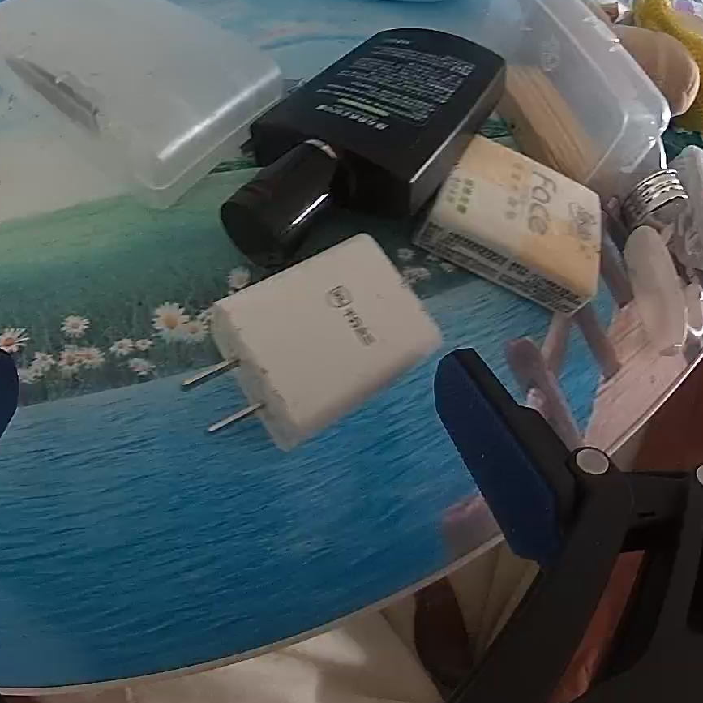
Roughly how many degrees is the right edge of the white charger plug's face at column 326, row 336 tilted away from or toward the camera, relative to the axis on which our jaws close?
away by 2 degrees
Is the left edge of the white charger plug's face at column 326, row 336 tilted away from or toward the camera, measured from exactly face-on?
toward
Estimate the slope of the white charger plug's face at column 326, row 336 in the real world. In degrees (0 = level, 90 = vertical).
1 degree
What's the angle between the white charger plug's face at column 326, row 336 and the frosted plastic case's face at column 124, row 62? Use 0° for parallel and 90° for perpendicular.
1 degree
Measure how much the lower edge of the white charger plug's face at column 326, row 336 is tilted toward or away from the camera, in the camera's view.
toward by 20 degrees
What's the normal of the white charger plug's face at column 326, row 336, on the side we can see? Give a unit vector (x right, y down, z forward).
(0.27, -0.30, -0.91)
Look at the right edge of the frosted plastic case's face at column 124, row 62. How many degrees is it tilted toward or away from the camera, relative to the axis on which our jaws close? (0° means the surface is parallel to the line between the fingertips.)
away by 3 degrees
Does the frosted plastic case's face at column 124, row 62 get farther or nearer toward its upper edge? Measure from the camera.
farther
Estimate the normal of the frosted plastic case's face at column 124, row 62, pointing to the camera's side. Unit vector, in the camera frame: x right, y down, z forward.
(0.30, -0.29, -0.91)
